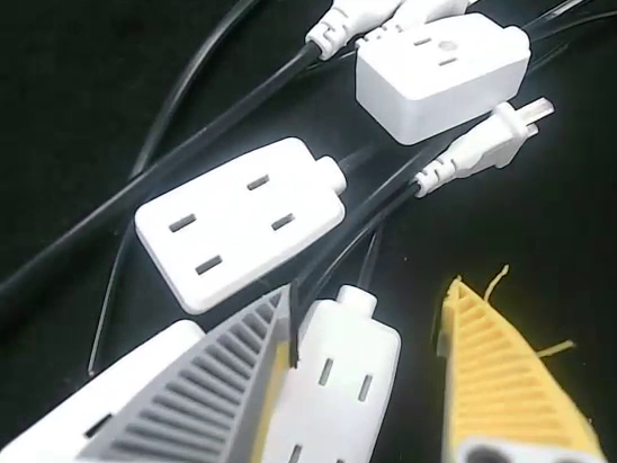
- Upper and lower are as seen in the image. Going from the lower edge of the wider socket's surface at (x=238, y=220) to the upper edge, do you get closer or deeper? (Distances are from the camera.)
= Deeper
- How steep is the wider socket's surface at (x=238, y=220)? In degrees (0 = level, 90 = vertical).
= 3 degrees
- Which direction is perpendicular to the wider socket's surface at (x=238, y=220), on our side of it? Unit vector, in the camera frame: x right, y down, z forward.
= x=0.23, y=-0.23, z=-0.95
